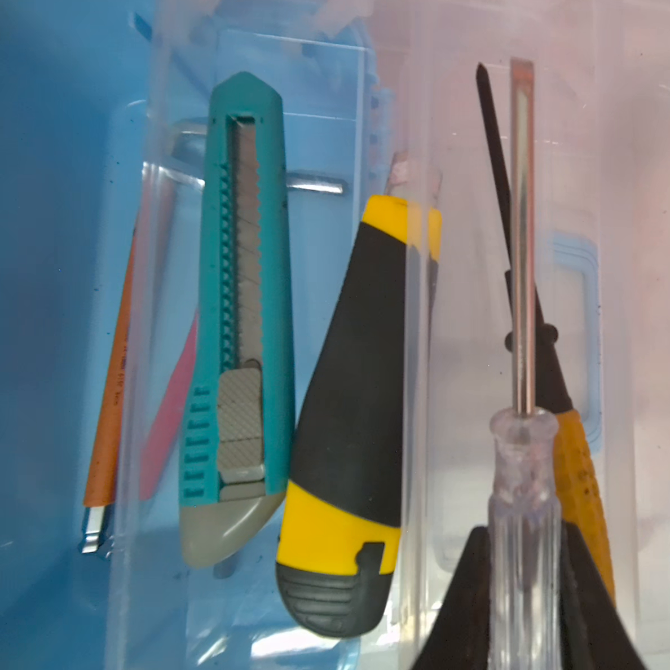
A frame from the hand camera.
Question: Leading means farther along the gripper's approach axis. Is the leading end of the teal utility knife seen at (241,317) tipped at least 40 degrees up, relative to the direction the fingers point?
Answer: yep

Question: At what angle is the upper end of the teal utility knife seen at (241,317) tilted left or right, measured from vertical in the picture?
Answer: right by 2 degrees

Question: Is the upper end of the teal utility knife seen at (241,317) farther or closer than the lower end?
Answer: farther

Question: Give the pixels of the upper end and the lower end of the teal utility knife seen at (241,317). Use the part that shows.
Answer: (250,73) and (234,560)

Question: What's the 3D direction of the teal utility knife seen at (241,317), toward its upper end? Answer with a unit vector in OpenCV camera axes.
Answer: (0.00, -0.99, 0.14)

